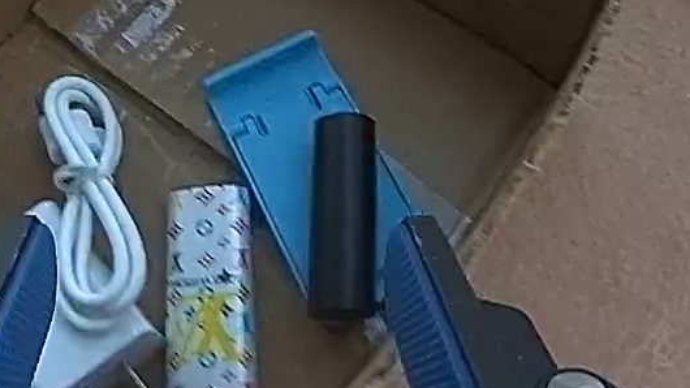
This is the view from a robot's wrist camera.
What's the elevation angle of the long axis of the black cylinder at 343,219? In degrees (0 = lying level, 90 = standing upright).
6°.
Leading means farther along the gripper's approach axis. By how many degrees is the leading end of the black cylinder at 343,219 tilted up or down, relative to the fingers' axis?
Up by 49°.
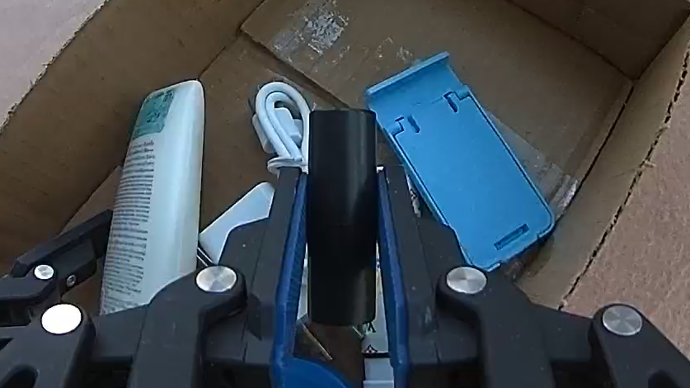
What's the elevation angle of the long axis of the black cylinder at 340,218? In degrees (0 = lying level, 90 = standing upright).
15°.
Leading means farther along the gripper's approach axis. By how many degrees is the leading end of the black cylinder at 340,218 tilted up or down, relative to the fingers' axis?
Up by 63°.
